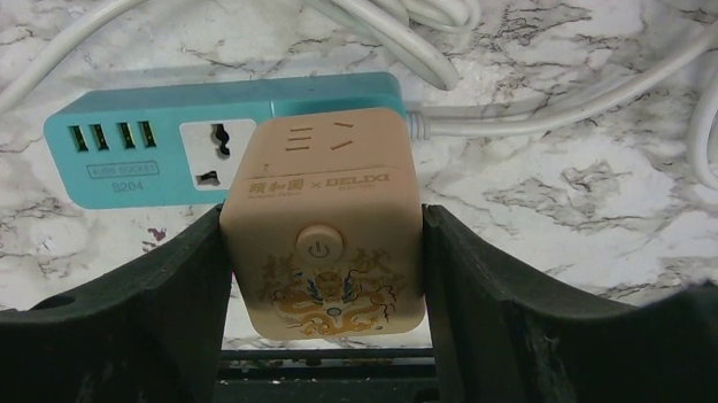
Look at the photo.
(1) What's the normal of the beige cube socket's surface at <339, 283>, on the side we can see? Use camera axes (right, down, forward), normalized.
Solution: x=0.00, y=0.54, z=-0.84
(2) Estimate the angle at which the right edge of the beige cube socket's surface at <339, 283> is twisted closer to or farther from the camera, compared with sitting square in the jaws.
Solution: 0 deg
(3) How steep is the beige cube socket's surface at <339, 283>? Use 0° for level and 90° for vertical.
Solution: 1 deg
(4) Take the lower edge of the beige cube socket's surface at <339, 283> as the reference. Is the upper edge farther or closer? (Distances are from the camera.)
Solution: closer
